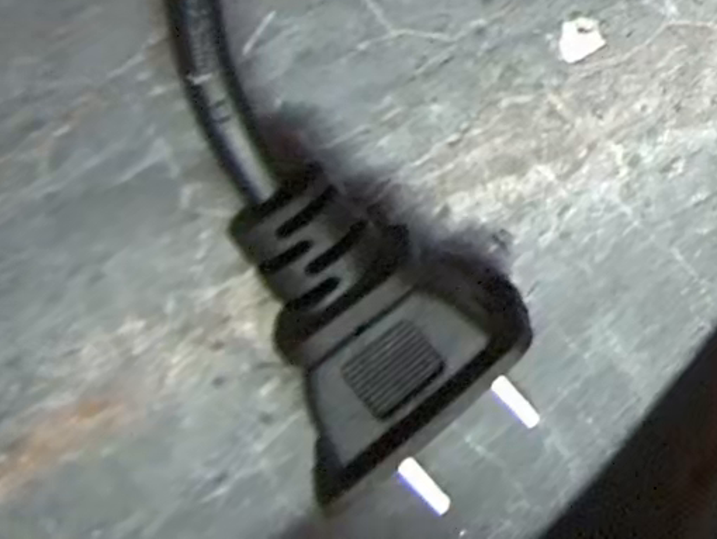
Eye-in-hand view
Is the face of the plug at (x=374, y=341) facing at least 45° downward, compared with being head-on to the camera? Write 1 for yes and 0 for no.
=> 0
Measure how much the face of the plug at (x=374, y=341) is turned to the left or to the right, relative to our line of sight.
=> 9° right
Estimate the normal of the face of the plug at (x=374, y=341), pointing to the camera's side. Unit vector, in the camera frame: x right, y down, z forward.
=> x=0.12, y=0.39, z=-0.91
